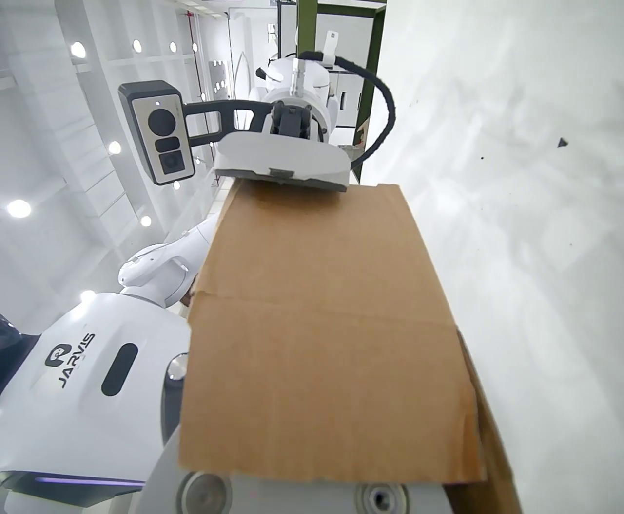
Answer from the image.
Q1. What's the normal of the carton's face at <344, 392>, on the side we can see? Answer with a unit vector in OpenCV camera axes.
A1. x=0.06, y=-0.47, z=-0.88

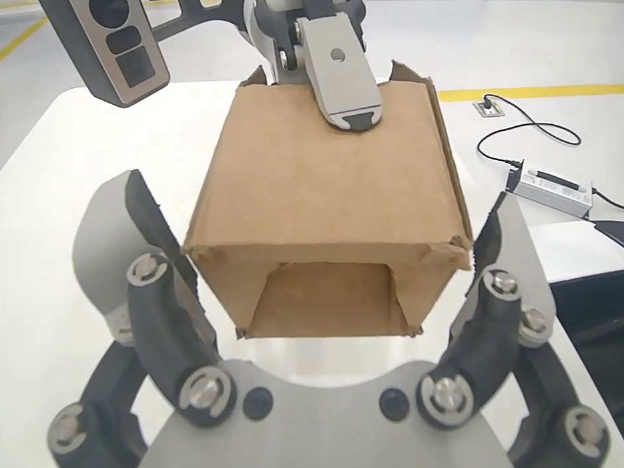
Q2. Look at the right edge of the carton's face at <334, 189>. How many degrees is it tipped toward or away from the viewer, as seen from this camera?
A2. 1° toward

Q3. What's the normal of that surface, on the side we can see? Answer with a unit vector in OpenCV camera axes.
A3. x=-0.07, y=-0.45, z=-0.89

